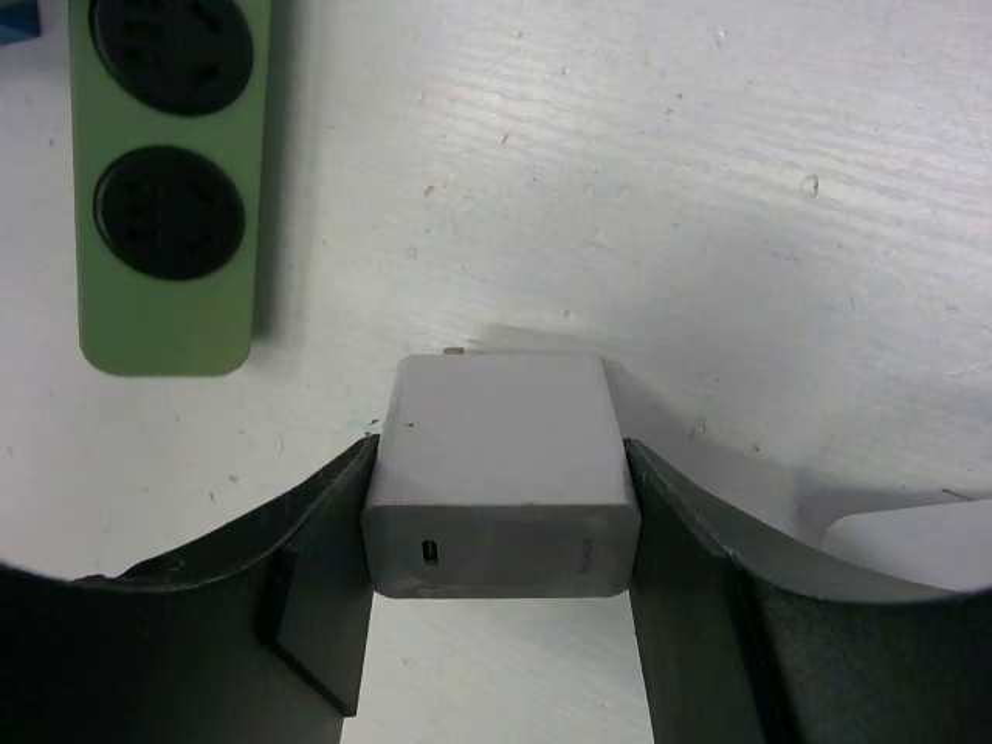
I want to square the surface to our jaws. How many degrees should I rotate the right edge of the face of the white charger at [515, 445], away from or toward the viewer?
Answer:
turn it toward the viewer by 1 degree
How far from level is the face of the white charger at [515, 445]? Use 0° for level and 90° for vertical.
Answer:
70 degrees
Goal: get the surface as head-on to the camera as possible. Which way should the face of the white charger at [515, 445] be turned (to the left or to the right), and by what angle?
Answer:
turn it to the left by 2 degrees
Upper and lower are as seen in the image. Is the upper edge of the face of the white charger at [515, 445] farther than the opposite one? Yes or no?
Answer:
yes
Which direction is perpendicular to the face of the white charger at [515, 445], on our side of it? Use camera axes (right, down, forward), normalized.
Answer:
(0.00, -0.83, -0.56)
